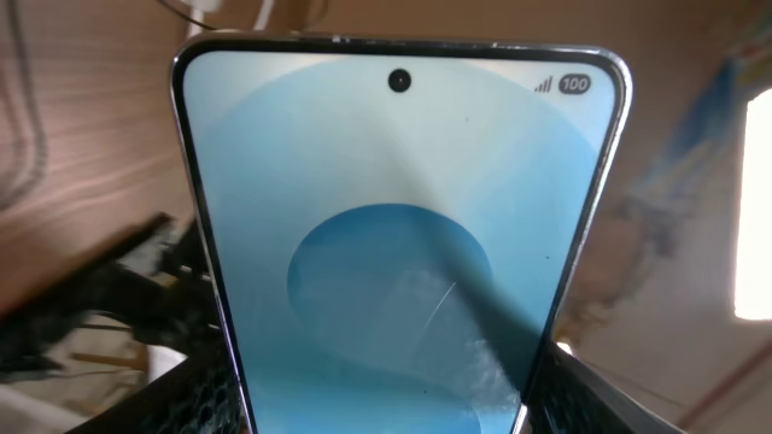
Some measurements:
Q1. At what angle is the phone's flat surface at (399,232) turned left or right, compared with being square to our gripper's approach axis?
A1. 0 deg.

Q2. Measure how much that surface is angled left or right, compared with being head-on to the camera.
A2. 2 deg right.

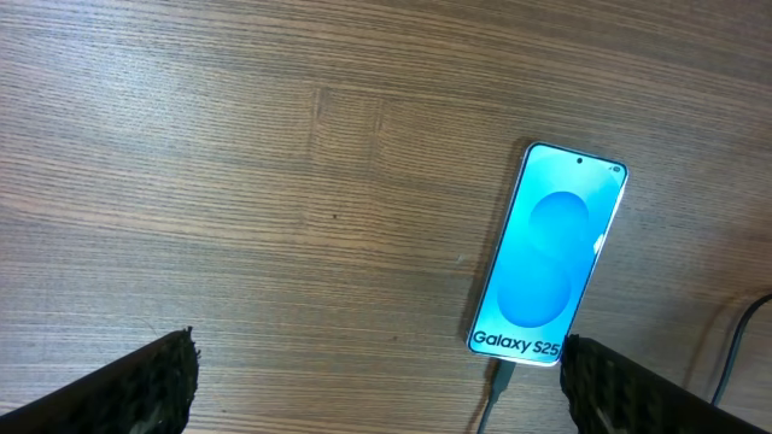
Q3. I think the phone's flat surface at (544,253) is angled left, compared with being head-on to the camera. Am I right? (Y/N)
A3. N

